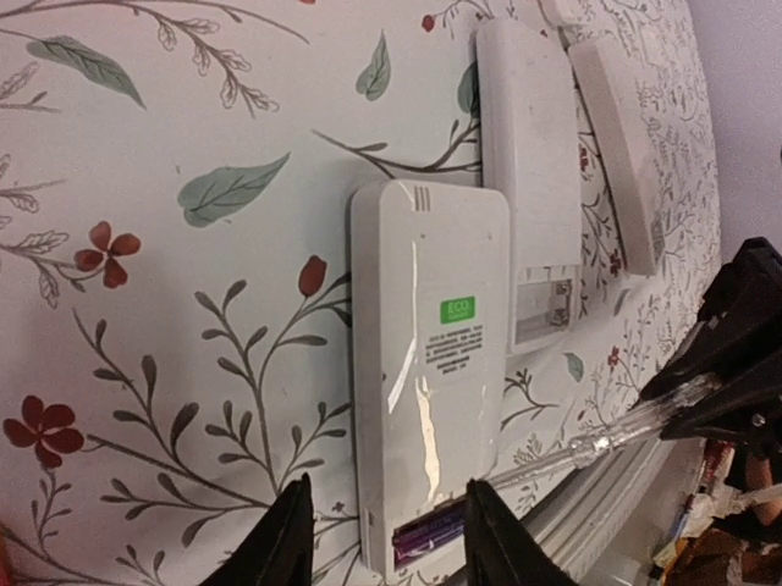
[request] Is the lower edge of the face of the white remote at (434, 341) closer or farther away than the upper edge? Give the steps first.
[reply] Normal (right, down, forward): x=0.59, y=0.11, z=-0.80
Result: farther away
